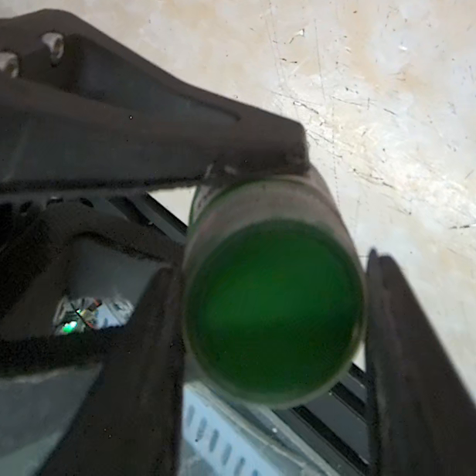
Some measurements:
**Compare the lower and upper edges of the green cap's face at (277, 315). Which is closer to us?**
upper

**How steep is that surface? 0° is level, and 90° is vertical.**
34 deg

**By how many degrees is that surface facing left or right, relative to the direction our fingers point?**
right by 4 deg

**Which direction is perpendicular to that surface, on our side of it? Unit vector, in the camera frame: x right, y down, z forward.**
x=0.01, y=0.50, z=-0.87

